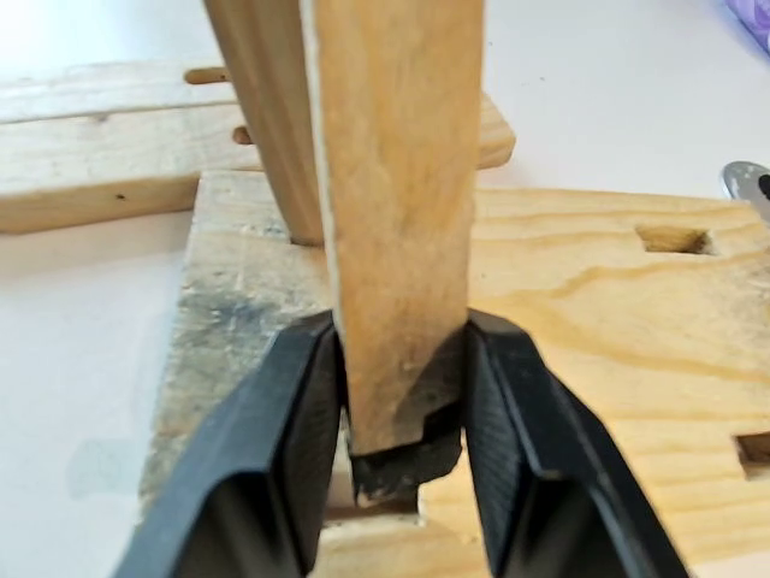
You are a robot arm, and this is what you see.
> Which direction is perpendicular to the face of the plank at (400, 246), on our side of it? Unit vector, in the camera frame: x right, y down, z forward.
(0.20, 0.24, -0.95)
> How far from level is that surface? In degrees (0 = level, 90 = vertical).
43 deg
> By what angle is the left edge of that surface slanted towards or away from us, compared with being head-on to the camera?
14 deg towards
